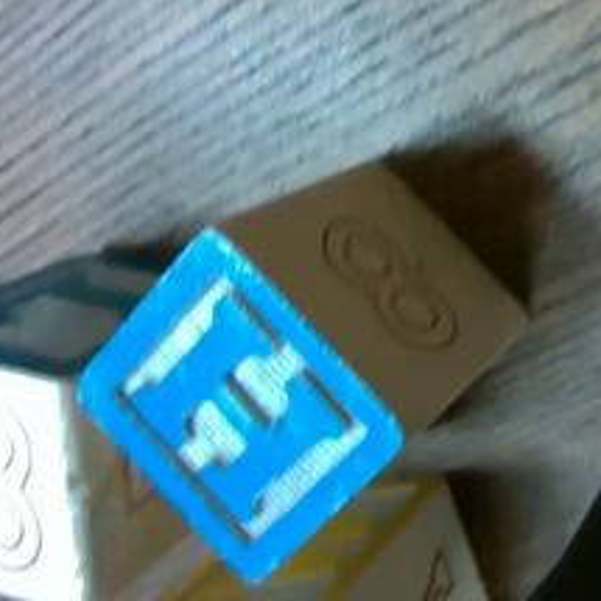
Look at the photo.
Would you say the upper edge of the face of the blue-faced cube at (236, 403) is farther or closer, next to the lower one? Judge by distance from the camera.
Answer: Closer.
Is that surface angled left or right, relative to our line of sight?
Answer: Left.
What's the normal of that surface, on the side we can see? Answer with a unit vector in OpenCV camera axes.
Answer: [-0.59, 0.35, -0.73]
